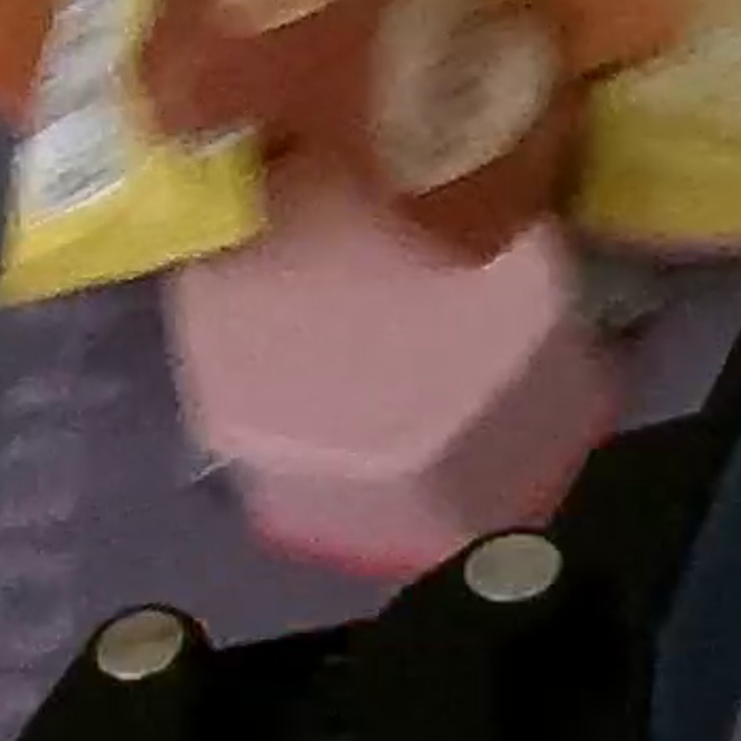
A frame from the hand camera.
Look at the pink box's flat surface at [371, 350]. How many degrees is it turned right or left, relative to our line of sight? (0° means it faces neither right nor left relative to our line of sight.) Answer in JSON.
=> {"direction": "left", "degrees": 18}
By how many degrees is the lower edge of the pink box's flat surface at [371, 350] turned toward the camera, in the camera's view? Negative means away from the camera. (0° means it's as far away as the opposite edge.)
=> 25
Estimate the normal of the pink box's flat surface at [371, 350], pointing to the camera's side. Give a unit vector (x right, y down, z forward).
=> (-0.28, -0.40, -0.87)
